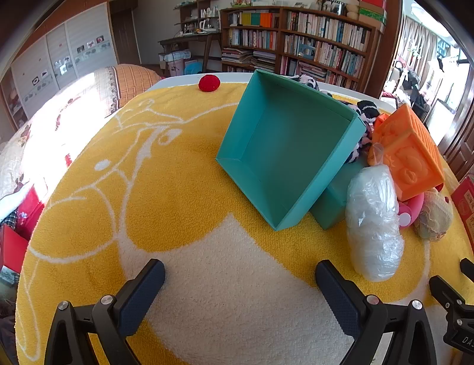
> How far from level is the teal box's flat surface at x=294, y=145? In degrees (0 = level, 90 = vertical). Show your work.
Normal (right, down, forward): [-0.79, -0.05, -0.61]
Up: [-0.01, -0.69, -0.73]
Result: 61 deg
